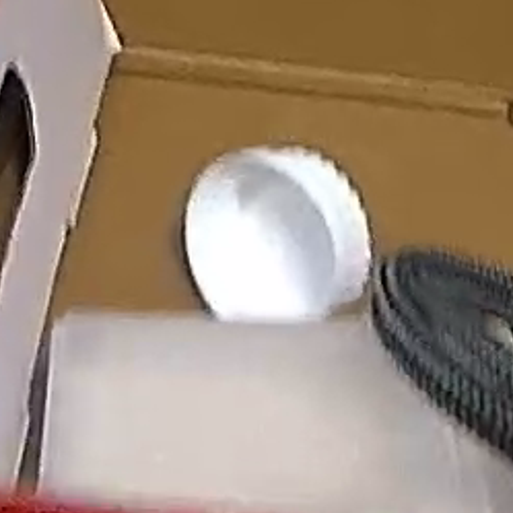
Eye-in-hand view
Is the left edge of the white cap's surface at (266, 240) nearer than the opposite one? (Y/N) N
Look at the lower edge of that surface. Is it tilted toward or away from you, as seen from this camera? Away from me.
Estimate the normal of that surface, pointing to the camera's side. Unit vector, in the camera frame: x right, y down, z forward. (-0.57, 0.16, -0.81)
